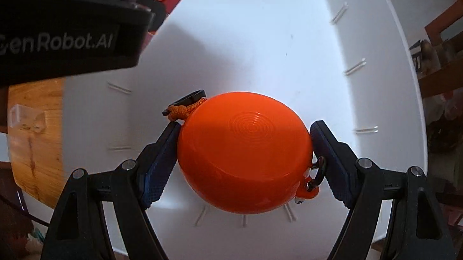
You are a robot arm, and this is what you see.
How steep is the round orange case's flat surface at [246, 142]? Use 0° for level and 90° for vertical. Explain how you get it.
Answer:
Normal (right, down, forward): x=0.04, y=-0.47, z=-0.88
Up: x=-0.10, y=0.00, z=-1.00
Result: 29°.
